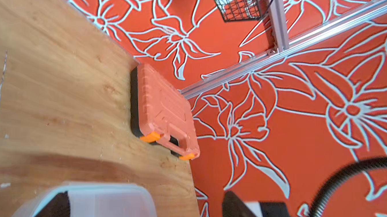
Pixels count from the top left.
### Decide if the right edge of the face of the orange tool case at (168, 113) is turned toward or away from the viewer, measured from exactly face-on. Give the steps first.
Normal (right, down, forward): x=0.88, y=-0.35, z=-0.31
Result: Away

